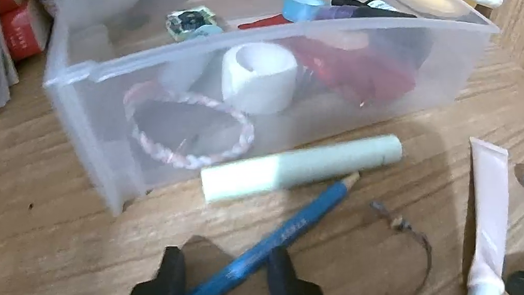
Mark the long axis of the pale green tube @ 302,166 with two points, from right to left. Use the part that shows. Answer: 401,146 and 202,187
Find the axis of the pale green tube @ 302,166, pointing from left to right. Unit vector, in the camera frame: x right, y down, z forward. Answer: x=0.94, y=-0.17, z=0.28
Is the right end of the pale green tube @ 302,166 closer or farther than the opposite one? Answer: Farther
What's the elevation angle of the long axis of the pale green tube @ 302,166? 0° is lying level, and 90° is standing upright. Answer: 1°
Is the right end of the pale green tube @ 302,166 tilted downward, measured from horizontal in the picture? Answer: No
